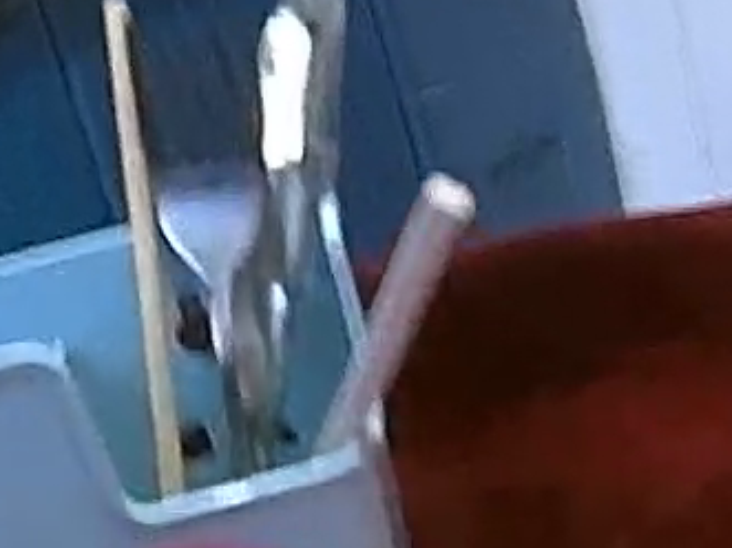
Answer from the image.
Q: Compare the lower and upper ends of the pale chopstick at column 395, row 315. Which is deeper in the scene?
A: lower
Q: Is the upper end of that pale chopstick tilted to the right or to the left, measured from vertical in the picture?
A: right
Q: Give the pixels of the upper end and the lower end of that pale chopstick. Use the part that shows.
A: column 454, row 177 and column 336, row 453
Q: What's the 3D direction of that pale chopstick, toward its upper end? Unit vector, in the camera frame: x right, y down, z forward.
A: x=0.28, y=-0.71, z=-0.65
